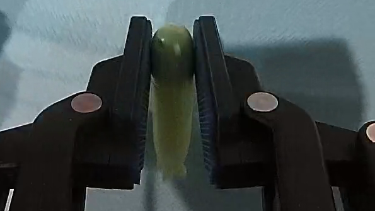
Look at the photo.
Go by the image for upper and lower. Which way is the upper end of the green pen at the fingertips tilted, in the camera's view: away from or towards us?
towards

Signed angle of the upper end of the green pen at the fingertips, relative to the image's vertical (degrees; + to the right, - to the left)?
2

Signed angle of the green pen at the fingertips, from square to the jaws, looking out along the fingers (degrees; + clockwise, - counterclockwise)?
1

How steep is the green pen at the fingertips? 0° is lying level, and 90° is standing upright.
43°

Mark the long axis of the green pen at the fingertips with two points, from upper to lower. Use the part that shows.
(175,24) and (170,179)

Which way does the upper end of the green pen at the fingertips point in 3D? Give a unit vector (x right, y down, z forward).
(0.04, -0.73, -0.68)

